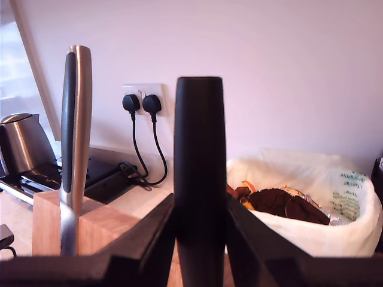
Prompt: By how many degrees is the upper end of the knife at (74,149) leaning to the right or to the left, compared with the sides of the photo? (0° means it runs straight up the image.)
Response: right by 3°

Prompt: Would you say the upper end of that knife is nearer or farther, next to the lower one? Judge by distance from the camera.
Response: nearer

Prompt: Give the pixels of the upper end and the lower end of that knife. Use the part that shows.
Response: (79,45) and (69,255)

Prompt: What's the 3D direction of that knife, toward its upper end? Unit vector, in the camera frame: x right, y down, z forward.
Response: [0.11, -0.98, -0.15]

